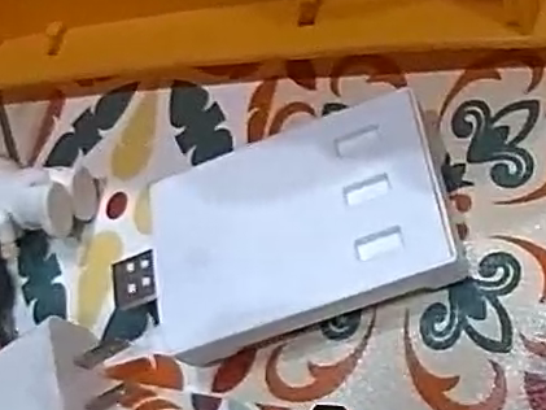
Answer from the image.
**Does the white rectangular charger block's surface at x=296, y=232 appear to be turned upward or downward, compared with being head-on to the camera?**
Up

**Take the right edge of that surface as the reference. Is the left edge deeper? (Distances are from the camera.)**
Yep

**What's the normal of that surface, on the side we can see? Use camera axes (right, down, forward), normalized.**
(-0.42, -0.39, -0.82)

